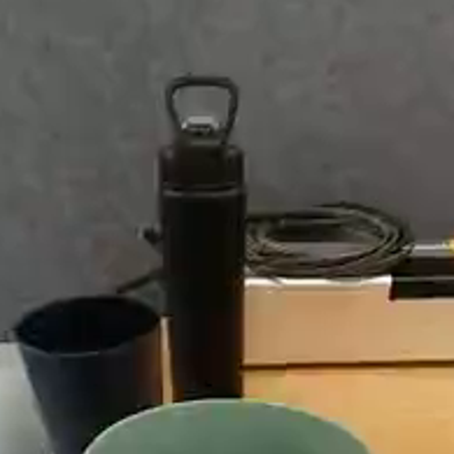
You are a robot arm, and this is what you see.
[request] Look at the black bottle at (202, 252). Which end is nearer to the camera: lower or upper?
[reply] Upper
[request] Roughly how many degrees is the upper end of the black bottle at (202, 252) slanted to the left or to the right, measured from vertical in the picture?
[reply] 2 deg left
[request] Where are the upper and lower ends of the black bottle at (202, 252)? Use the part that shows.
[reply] (196, 75) and (207, 398)
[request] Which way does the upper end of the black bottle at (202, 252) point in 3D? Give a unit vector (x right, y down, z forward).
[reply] [-0.01, -0.98, -0.22]
